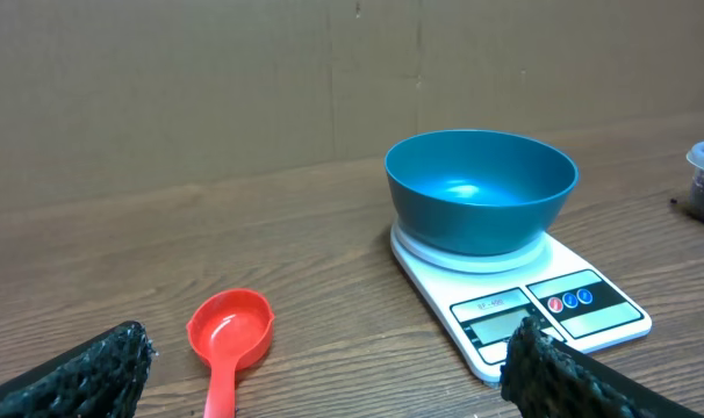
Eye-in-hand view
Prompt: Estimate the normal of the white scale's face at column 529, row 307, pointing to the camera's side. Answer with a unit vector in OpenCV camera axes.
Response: (0.00, -0.80, -0.60)

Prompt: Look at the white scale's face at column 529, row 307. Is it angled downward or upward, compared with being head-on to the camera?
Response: Up

